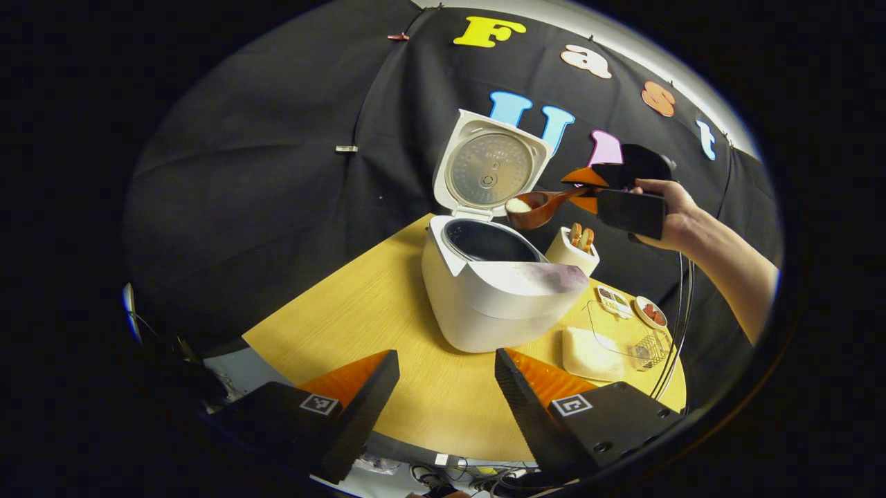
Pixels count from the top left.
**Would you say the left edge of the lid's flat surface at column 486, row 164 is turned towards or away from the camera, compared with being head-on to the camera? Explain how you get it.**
Normal (right, down, forward): (0.20, 0.68, -0.71)
Result: towards

